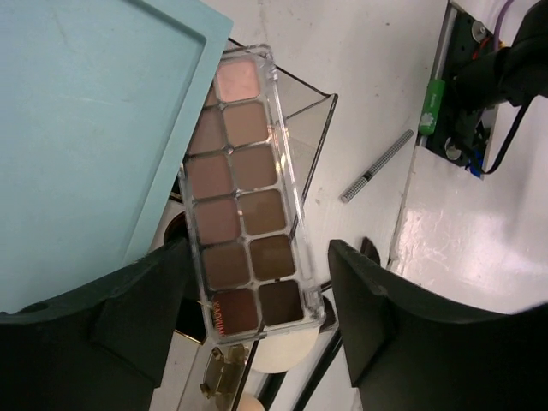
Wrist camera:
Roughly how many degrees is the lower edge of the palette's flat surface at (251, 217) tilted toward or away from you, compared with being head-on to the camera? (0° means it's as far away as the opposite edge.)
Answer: 2 deg away from me
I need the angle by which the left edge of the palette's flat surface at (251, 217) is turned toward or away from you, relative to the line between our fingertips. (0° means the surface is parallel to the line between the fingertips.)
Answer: 2 deg toward me
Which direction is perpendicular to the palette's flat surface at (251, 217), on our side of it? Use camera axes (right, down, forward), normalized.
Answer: x=0.03, y=-0.01, z=-1.00
